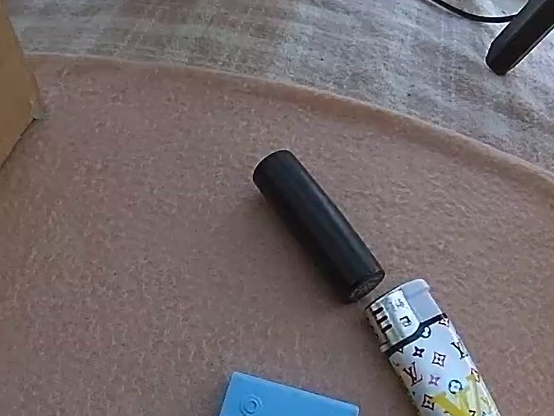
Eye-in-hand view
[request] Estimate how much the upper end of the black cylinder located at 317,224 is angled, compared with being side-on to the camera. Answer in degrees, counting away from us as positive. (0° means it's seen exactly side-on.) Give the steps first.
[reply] Ends: upper 265,157; lower 367,293
Axis, lower to upper (right, down, forward): x=-0.53, y=-0.72, z=0.45
Result: 24
